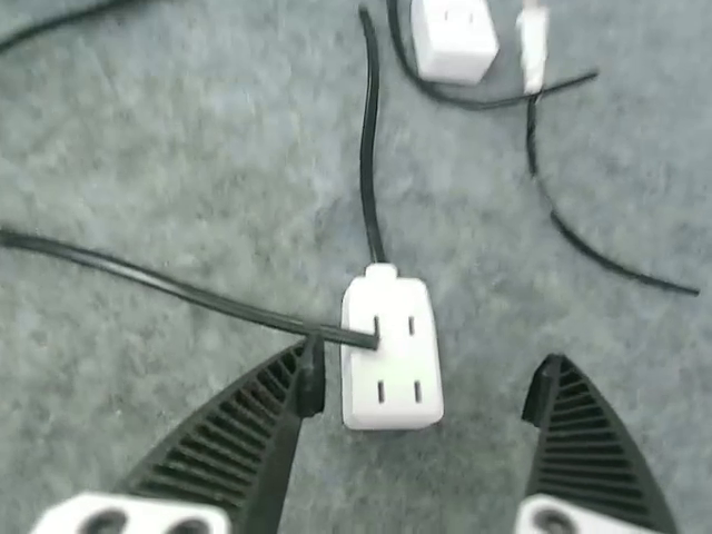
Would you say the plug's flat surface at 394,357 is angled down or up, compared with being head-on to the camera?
up

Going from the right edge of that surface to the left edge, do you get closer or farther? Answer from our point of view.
closer

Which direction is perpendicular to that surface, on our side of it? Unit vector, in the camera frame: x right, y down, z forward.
(0.10, -0.37, -0.92)

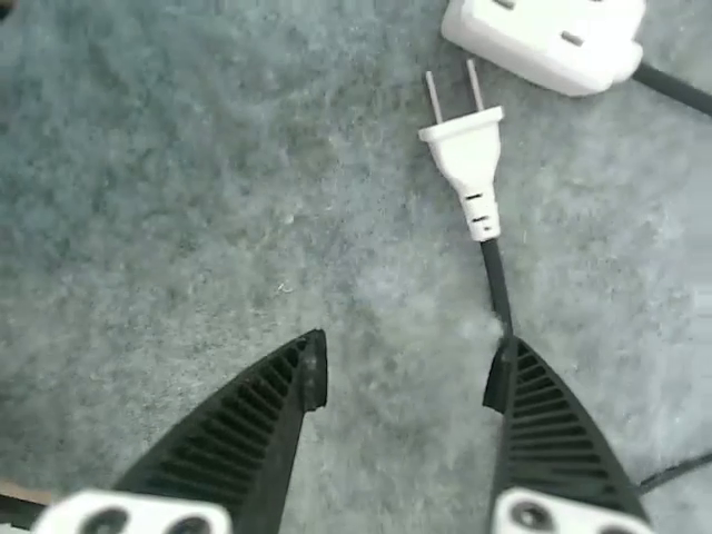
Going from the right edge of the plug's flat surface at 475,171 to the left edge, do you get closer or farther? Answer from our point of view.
closer

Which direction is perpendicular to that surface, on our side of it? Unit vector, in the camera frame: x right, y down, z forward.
(0.13, 0.32, -0.94)

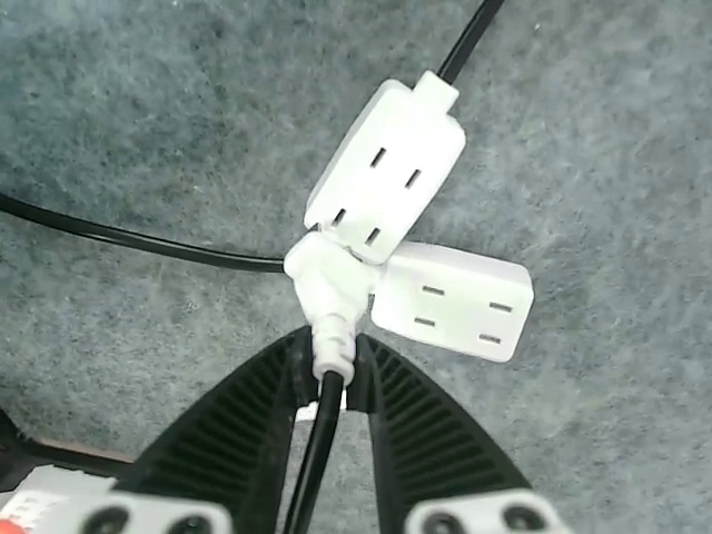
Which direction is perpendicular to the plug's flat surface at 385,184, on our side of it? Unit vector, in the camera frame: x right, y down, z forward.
(-0.04, 0.44, -0.90)

